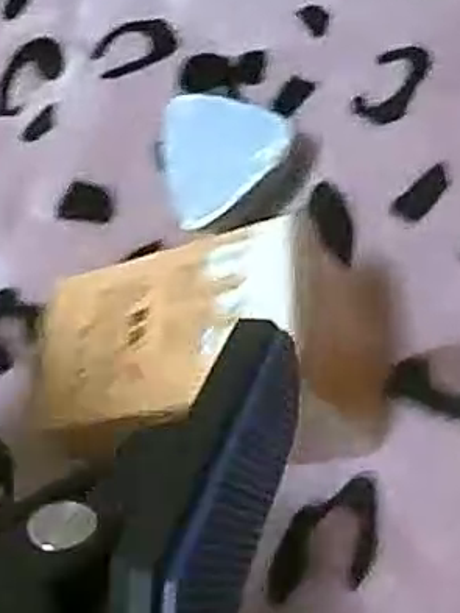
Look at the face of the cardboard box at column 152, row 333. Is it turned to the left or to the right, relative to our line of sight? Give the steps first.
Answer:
Normal (right, down, forward): [-0.54, -0.37, -0.76]
Result: Left.
